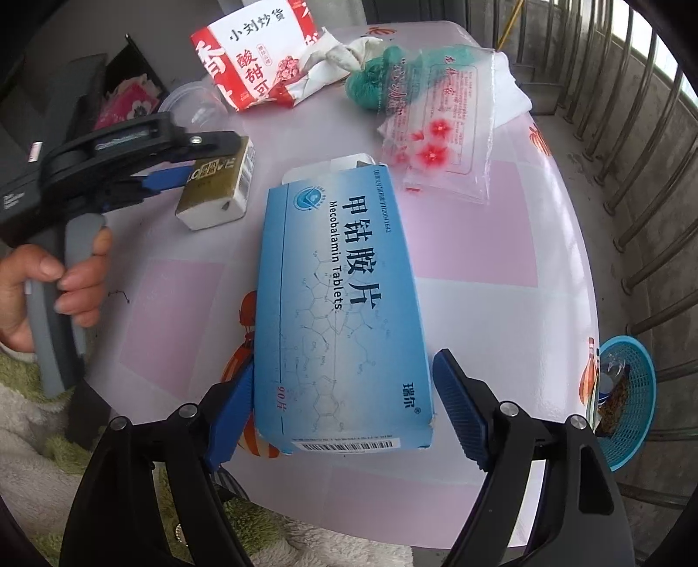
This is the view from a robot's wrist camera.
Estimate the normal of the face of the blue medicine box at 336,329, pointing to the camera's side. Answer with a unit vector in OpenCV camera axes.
[-0.21, -0.41, -0.89]
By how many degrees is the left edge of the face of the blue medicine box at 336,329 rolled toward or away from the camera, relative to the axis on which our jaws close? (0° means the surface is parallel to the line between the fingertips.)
away by 13°
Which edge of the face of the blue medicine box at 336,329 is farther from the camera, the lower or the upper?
upper
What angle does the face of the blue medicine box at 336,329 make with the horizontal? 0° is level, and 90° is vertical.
2°
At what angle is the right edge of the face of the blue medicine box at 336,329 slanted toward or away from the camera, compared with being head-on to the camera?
toward by 15°
